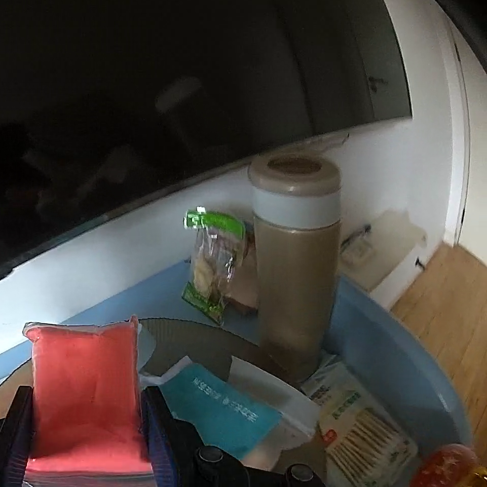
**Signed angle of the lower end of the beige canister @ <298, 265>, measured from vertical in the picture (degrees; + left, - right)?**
2

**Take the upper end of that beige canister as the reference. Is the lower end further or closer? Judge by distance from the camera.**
Further

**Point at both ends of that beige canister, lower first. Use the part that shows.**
<284, 378> and <294, 151>

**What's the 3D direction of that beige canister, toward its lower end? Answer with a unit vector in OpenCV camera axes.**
x=0.06, y=0.86, z=0.50

